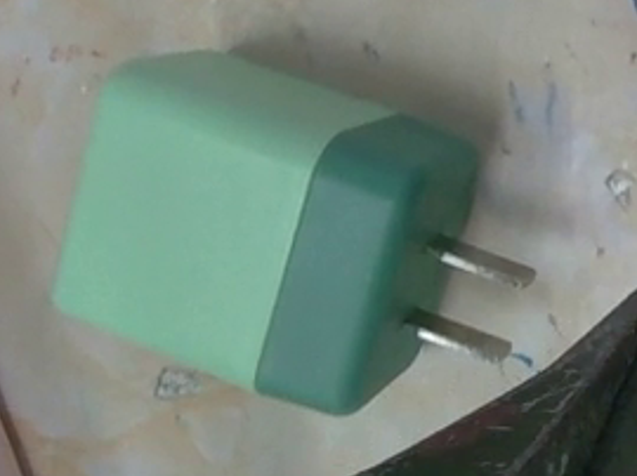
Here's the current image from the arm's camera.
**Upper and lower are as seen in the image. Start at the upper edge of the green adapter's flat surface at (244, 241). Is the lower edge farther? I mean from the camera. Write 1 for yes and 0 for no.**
1

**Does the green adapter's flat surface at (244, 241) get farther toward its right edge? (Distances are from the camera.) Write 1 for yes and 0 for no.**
0

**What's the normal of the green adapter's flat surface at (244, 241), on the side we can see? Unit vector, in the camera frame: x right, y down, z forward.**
(-0.47, 0.26, -0.85)

